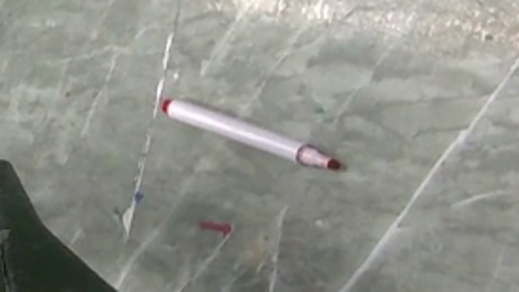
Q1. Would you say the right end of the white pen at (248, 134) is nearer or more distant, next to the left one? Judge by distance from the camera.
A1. nearer

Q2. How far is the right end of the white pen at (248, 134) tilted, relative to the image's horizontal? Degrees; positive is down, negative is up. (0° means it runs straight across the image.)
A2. 20

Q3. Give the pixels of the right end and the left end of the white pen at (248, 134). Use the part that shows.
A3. (341, 167) and (161, 103)

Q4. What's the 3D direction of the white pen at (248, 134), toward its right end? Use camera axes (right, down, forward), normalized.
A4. (0.83, 0.31, -0.46)

